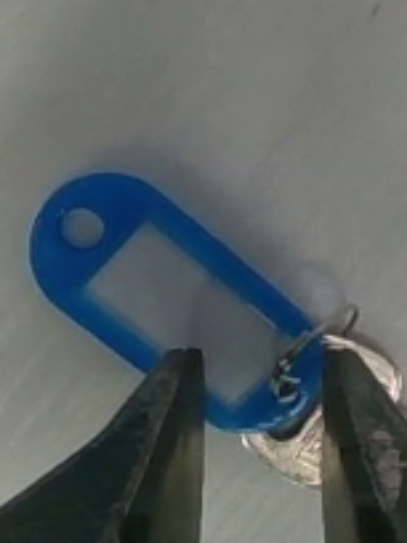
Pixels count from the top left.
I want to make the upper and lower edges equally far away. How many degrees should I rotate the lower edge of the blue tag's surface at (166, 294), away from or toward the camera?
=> turn it toward the camera by 18 deg
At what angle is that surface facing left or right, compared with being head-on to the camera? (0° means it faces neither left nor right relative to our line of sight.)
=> right by 7 deg
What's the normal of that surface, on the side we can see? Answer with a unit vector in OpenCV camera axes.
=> x=0.15, y=0.29, z=-0.95
